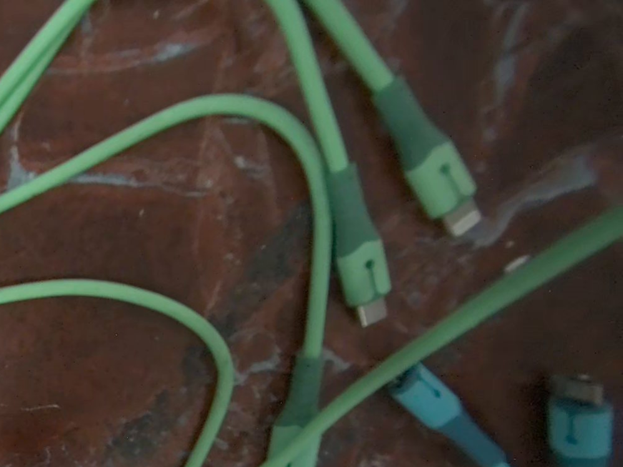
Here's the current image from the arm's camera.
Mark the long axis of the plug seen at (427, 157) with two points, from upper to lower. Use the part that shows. (388, 83) and (467, 232)
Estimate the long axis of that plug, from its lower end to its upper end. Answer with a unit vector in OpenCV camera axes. x=-0.49, y=-0.82, z=-0.30
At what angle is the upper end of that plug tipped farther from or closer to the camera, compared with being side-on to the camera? 17° closer
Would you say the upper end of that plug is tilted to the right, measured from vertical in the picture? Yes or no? no
